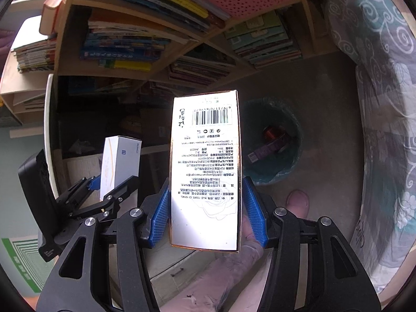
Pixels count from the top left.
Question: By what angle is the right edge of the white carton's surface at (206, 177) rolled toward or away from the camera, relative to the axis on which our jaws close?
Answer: 15° toward the camera.

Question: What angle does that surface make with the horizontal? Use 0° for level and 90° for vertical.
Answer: 30°.

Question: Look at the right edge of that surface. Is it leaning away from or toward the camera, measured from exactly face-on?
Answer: Toward the camera.

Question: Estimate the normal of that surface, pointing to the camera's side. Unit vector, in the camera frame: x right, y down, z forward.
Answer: [-0.25, -0.13, -0.96]

